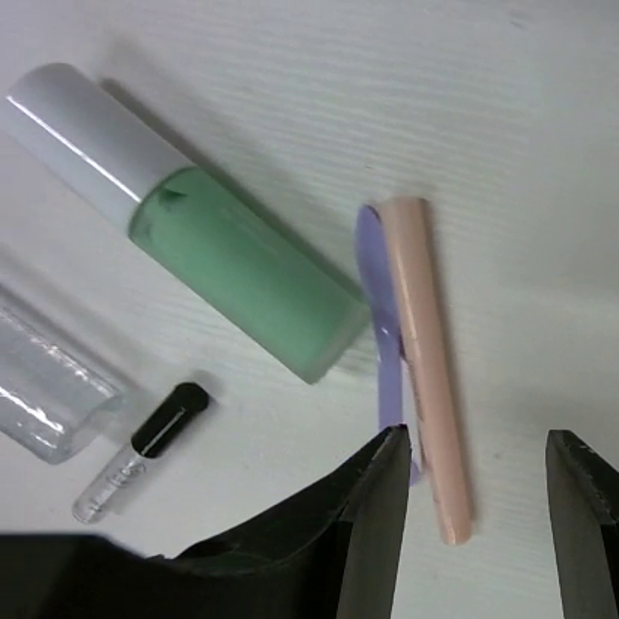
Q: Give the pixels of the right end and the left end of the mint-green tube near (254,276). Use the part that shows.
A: (345,349) and (151,193)
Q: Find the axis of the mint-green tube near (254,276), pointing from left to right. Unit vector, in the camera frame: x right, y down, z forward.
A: [0.77, 0.63, -0.08]
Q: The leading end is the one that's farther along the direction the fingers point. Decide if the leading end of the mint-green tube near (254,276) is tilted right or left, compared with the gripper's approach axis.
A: Left
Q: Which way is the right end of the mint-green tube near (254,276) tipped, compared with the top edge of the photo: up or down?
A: Down
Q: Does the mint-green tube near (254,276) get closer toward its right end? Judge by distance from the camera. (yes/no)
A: Yes
